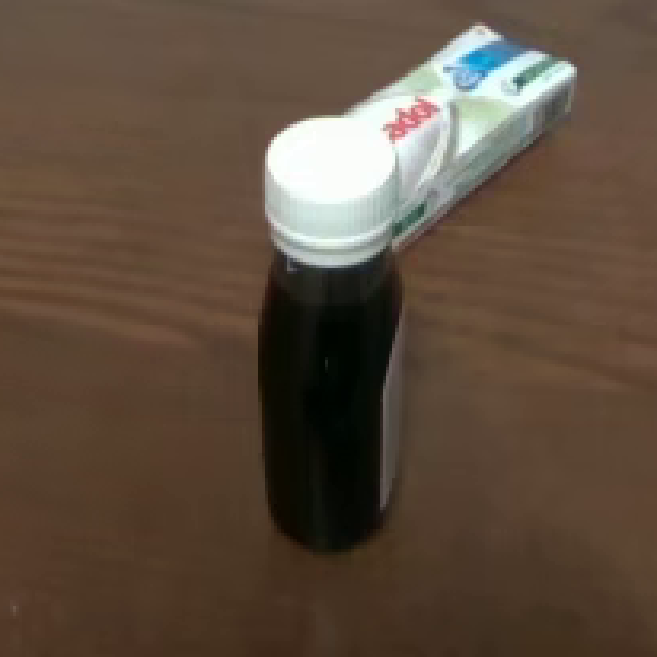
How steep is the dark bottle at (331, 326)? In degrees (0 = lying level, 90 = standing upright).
81 degrees
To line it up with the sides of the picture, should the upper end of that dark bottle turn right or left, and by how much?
0 degrees
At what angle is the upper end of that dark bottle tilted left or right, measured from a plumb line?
right by 1 degree
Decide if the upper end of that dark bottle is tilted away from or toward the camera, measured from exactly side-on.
toward
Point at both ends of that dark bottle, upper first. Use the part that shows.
(332, 119) and (329, 550)
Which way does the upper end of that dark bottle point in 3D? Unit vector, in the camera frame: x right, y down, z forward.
(0.00, -0.81, -0.59)
